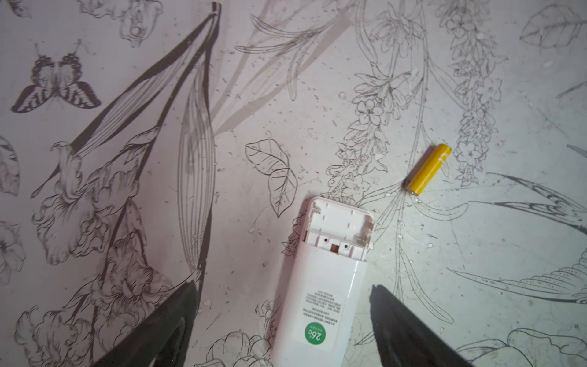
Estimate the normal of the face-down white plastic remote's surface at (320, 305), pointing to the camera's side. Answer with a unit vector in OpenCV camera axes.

x=-0.04, y=0.01, z=-1.00

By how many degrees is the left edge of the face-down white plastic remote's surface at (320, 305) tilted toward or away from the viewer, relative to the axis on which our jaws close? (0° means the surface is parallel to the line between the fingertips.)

Away from the viewer by 6 degrees.

